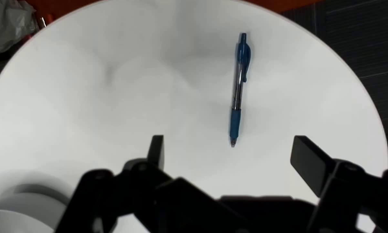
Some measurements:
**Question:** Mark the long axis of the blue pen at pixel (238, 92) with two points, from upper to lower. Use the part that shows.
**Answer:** (246, 33) and (231, 147)

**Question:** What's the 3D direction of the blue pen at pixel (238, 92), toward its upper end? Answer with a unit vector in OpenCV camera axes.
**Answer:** (0.05, -0.92, -0.40)

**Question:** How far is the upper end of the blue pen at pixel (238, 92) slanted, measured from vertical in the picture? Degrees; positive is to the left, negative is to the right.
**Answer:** -8

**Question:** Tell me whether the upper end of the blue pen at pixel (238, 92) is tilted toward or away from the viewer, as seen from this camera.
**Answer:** toward

